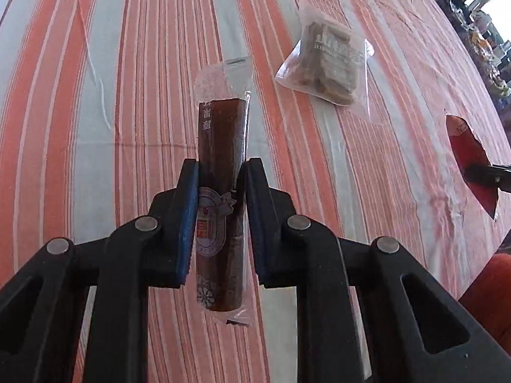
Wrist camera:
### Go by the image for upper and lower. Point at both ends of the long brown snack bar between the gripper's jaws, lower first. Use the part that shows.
x=218, y=311 and x=224, y=98

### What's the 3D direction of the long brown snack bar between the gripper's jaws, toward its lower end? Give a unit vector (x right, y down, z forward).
(-0.01, 1.00, 0.06)

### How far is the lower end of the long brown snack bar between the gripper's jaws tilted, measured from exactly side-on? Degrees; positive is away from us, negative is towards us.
7

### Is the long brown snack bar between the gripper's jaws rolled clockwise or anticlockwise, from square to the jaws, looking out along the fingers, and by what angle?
2 degrees clockwise

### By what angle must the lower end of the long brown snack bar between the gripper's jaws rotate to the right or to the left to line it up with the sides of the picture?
Turn it 2 degrees right

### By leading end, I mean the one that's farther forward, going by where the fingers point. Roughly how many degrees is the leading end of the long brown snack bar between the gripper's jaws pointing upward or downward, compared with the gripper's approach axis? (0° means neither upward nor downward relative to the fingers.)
59 degrees up

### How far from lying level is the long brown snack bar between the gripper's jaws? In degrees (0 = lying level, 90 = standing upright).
16 degrees

